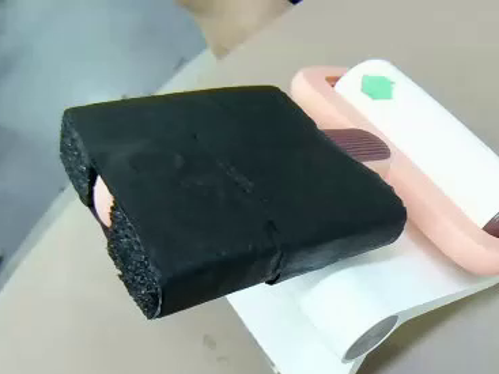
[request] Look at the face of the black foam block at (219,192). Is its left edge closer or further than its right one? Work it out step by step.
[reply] Normal (right, down, forward): x=0.25, y=-0.76, z=-0.60
Result: Closer
